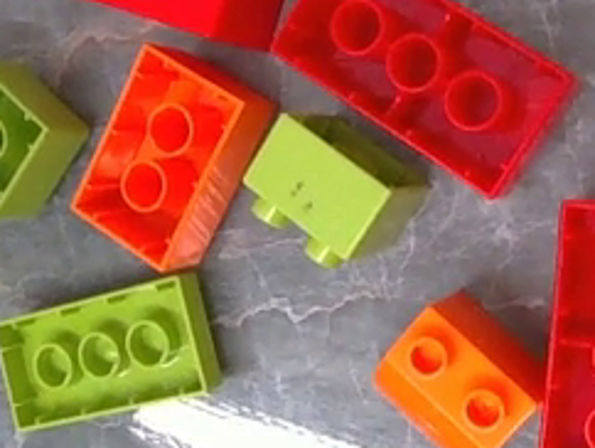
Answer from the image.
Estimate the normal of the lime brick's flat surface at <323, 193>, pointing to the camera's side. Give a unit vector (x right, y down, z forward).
x=-0.40, y=0.08, z=-0.91
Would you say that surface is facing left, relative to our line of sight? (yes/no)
Yes
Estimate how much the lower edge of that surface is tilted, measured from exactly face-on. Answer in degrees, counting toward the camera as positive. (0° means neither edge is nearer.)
-3
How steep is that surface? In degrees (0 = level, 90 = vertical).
1°
